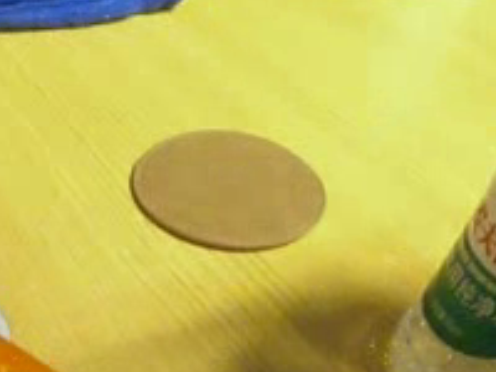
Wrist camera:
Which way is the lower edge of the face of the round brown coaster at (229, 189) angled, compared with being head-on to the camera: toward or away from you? toward me
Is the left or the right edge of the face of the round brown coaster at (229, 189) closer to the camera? the left edge
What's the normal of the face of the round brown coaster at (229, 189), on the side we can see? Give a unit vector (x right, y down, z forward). x=0.25, y=-0.75, z=-0.61
